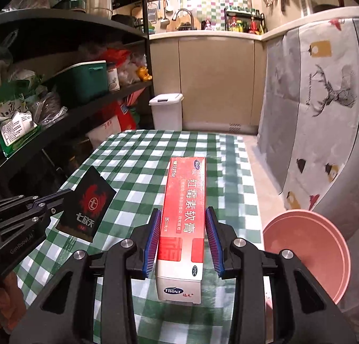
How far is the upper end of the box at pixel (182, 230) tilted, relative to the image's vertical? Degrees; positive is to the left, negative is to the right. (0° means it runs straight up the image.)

-4

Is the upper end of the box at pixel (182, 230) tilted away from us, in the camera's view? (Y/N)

Y

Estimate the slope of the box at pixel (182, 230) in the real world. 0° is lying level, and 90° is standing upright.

20 degrees

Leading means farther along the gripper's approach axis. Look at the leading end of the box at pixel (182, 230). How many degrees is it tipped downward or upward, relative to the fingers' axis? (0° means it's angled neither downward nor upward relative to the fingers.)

43 degrees up

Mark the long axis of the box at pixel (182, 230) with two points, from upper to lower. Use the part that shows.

(187, 155) and (177, 303)

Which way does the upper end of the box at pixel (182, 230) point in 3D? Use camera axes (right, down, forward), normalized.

[0.08, -0.84, 0.54]

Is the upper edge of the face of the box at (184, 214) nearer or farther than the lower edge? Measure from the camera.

farther

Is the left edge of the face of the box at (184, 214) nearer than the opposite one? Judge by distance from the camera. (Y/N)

N

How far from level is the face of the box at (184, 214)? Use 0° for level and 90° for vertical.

19 degrees

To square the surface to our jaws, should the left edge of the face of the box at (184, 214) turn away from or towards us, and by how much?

turn it 9 degrees towards us

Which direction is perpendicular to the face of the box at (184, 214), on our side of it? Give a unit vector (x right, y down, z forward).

[-0.17, -0.56, -0.81]

